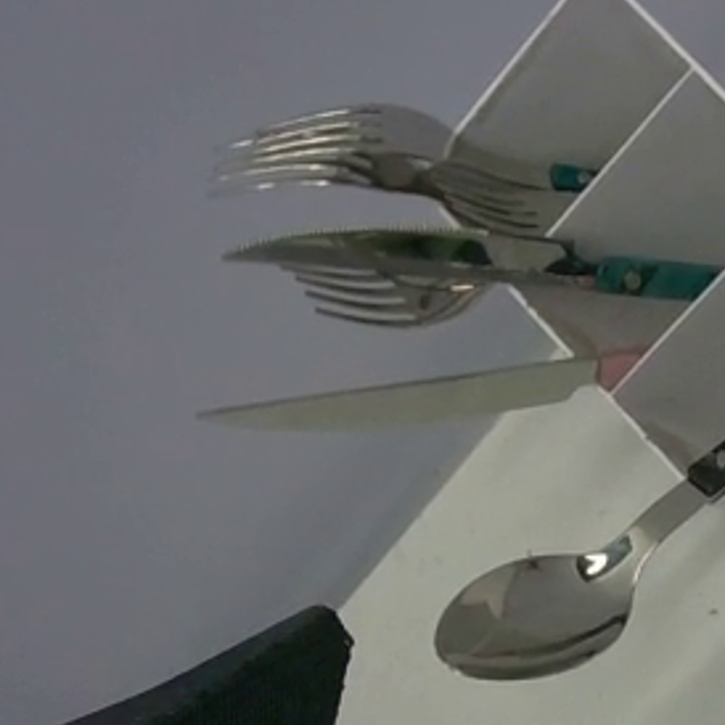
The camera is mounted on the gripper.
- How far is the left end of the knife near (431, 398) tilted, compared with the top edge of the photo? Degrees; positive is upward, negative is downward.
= -8
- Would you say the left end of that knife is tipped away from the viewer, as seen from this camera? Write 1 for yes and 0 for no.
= 0
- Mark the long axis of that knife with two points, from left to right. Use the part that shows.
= (202, 430) and (641, 370)
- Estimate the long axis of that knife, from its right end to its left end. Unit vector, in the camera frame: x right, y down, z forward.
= x=-0.97, y=0.14, z=-0.21
